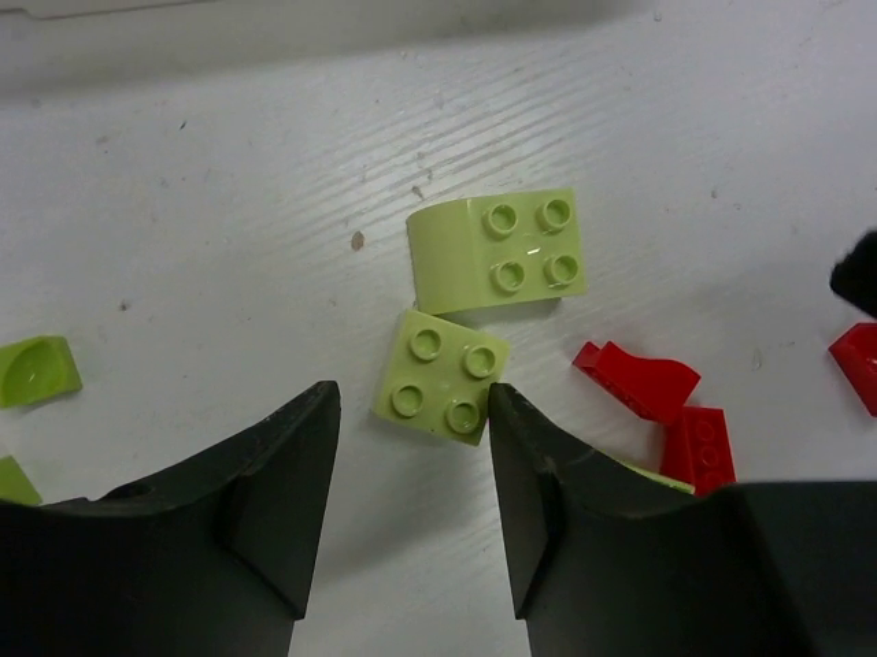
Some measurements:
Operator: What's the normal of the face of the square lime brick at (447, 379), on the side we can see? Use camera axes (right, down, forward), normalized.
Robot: [0.15, -0.11, -0.98]
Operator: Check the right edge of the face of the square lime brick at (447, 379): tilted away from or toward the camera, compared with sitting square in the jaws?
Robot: Away
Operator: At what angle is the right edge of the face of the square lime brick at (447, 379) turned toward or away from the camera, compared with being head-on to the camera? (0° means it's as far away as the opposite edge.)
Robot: 9 deg away
